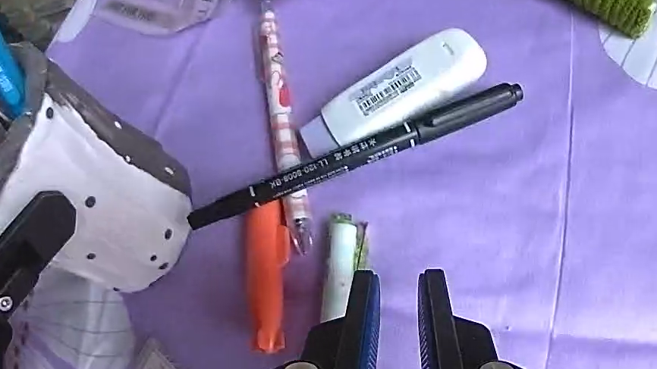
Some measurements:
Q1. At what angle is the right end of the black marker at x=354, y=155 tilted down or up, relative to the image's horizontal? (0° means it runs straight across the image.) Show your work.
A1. Ends: right x=522, y=90; left x=188, y=223
Result: Up by 22 deg.

